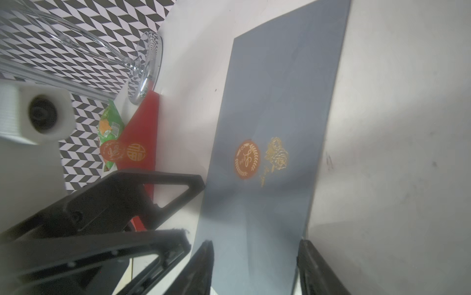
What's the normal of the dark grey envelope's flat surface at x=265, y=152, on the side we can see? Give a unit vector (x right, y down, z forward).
(-0.71, -0.17, -0.68)
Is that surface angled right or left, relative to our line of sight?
left
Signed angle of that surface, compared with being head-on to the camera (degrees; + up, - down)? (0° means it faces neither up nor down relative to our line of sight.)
11
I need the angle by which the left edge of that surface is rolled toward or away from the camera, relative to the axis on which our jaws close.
away from the camera by 41 degrees
